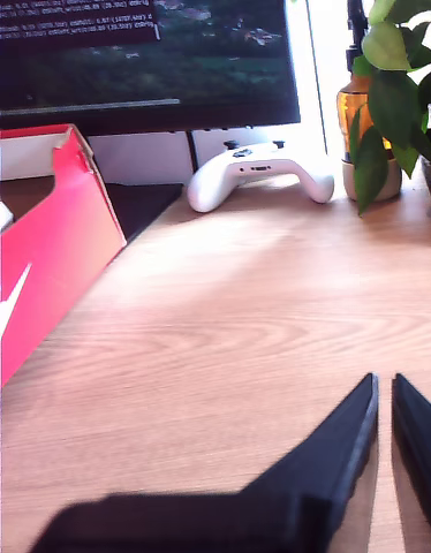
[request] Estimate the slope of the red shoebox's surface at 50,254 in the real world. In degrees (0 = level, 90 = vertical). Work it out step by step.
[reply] Normal (right, down, forward): [0.95, 0.00, -0.30]
Up: [-0.23, -0.85, -0.48]
Result: 86°
